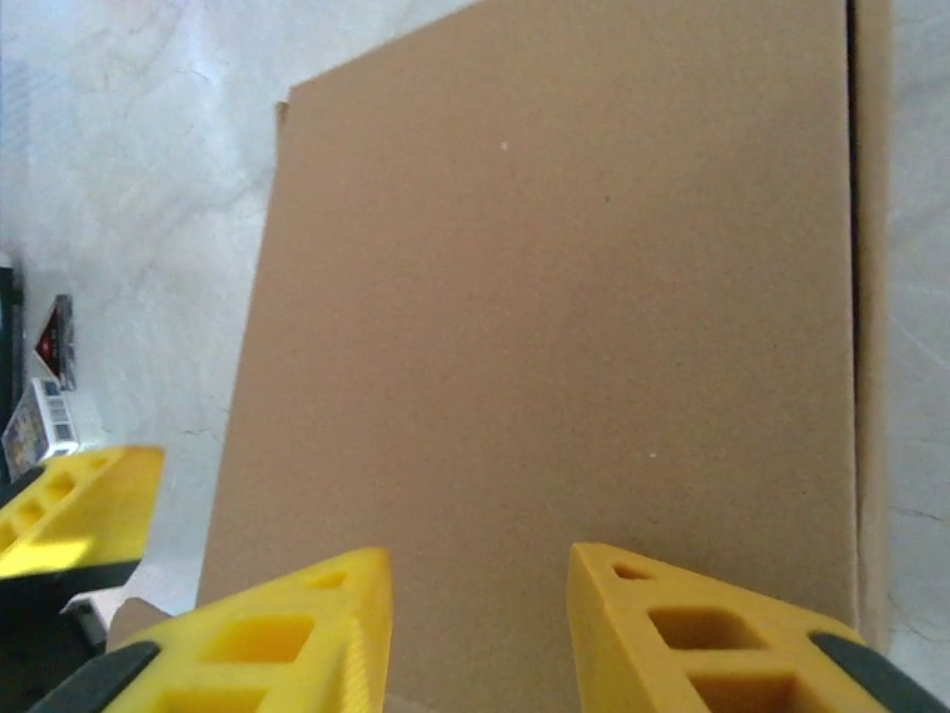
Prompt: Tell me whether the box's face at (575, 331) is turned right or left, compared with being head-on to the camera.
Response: Left

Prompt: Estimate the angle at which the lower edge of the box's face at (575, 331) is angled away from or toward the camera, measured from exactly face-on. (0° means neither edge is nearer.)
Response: 13° toward the camera

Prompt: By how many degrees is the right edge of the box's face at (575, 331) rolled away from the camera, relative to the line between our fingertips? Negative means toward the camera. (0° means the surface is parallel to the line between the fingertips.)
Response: -33

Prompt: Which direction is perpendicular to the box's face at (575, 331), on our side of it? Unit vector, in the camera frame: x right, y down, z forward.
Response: (-0.55, -0.17, -0.82)

